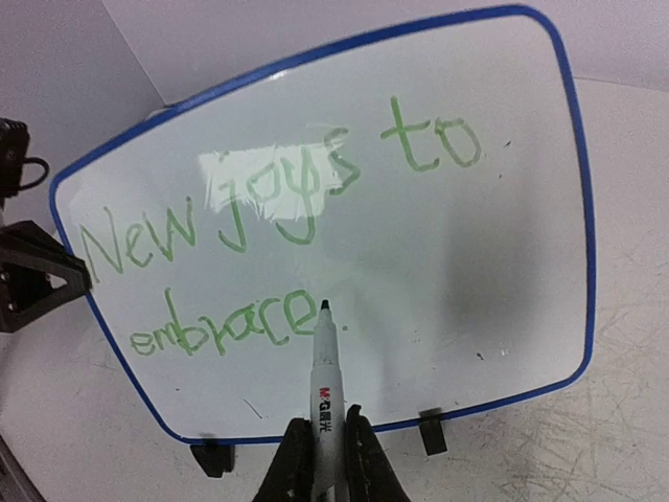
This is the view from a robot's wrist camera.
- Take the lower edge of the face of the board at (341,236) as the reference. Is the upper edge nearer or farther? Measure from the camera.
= nearer
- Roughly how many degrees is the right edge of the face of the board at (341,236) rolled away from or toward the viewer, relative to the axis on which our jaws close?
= toward by 7°
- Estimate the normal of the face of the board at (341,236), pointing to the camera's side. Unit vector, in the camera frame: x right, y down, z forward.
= x=-0.09, y=0.30, z=-0.95
